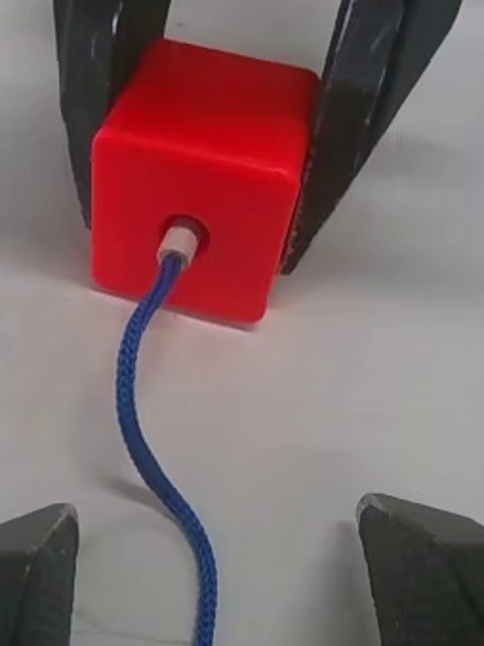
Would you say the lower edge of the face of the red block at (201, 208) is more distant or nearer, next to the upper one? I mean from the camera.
More distant
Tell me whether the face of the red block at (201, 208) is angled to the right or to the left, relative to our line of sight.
To the left
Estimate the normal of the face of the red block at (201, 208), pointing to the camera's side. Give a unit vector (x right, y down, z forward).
(-0.17, 0.63, -0.75)
